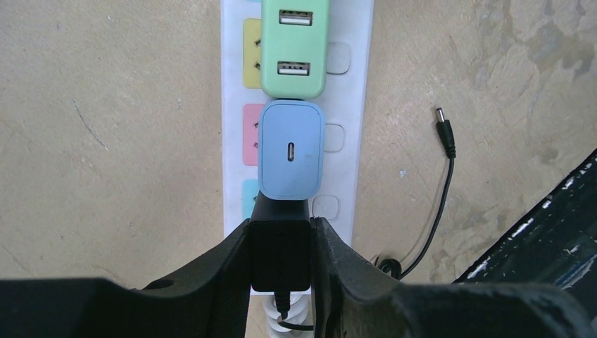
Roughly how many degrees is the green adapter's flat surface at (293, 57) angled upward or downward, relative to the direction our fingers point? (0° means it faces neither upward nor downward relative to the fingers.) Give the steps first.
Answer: Normal (right, down, forward): (-0.04, 0.23, -0.97)
Fingers: (0.01, -0.74, 0.67)
Result: Upward by 34°.
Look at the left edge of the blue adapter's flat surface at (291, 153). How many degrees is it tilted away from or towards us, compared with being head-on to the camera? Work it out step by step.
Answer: Normal (right, down, forward): (0.05, 0.17, -0.98)
Result: Towards us by 1°.
